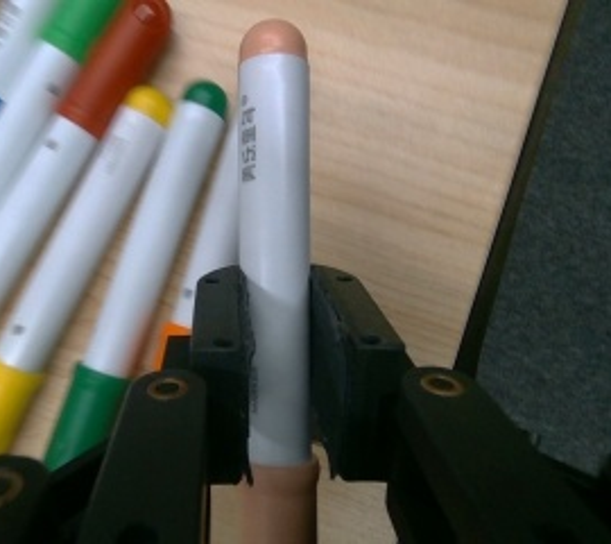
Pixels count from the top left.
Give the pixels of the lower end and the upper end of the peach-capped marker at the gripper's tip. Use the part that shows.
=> (x=279, y=543) and (x=277, y=20)
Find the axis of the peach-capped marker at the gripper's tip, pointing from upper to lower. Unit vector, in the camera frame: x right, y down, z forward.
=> (0.01, 1.00, -0.03)
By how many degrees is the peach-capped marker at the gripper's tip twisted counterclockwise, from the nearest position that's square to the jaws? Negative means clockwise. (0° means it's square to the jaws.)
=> 0
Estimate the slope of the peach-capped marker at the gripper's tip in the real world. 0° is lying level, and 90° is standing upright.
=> 3°
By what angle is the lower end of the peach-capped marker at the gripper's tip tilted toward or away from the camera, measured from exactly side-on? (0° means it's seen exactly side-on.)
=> 1° toward
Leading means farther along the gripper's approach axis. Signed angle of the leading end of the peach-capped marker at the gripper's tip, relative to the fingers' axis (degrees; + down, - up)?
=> -70
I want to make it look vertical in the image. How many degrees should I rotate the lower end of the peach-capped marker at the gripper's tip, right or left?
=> 0°
